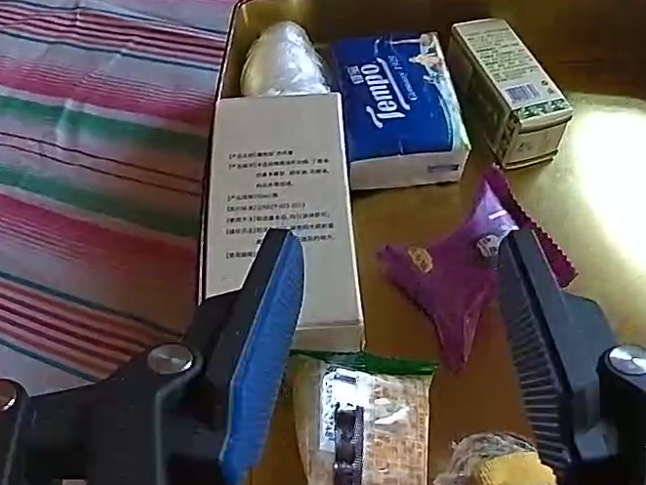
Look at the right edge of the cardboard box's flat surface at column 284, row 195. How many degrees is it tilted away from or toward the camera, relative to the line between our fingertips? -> Away from the camera by 2 deg.
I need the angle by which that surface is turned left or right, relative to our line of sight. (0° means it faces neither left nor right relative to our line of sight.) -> Left by 7 deg.
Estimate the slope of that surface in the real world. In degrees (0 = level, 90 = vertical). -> 3 deg.
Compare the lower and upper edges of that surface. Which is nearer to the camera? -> The lower edge.
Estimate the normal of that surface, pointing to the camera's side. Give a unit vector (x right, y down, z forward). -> [-0.06, -0.46, -0.89]
